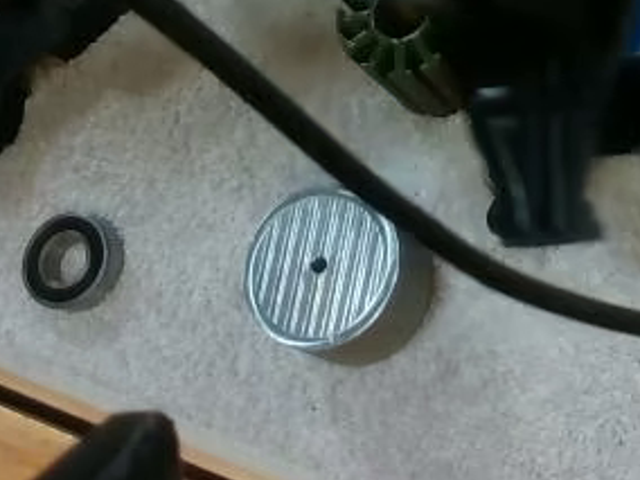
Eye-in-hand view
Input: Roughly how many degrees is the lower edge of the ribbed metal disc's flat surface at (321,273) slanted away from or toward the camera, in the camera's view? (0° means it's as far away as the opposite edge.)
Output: Toward by 12°.
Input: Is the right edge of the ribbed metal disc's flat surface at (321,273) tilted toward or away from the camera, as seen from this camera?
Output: Toward.
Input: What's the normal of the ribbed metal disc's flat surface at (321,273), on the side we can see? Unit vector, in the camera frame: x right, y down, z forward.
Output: [-0.40, -0.22, -0.89]
